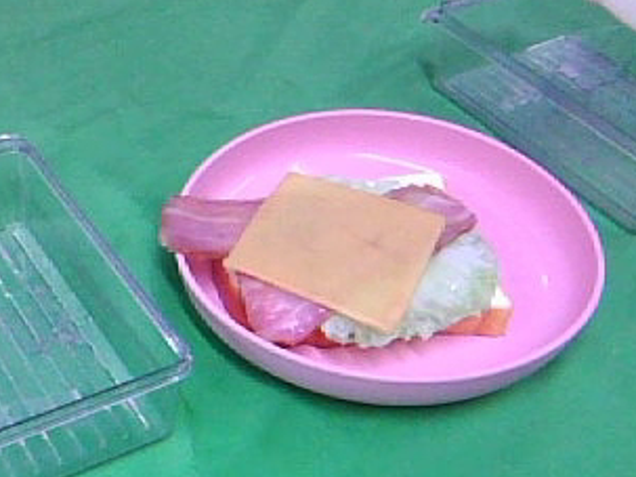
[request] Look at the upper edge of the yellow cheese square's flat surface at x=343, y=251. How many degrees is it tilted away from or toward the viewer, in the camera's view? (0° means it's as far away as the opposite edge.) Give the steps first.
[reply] Normal (right, down, forward): (0.09, -0.65, -0.76)
Result: 40° away
